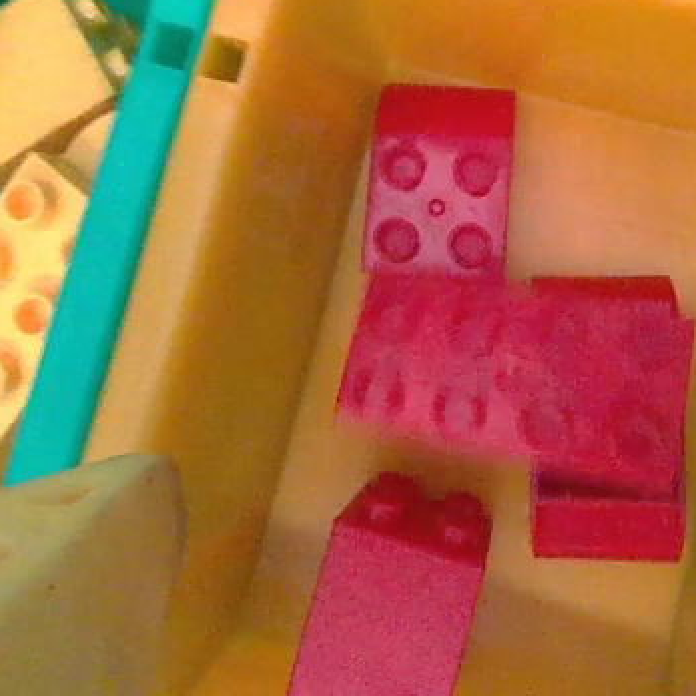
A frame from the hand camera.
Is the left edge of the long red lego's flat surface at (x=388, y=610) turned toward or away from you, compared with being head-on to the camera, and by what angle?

Away by 8 deg.

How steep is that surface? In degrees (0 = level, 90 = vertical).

3 deg.

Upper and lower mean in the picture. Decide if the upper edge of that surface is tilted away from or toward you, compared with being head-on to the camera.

Toward.

